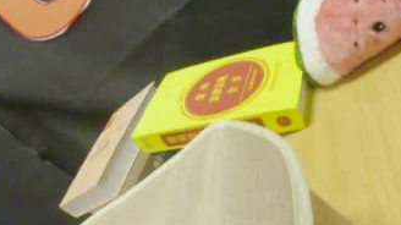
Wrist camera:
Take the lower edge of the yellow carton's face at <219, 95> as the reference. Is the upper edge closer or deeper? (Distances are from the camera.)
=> deeper
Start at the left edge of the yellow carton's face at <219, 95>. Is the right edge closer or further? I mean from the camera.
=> closer
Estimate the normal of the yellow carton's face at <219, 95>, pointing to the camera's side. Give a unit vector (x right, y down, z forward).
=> x=-0.49, y=-0.67, z=-0.56
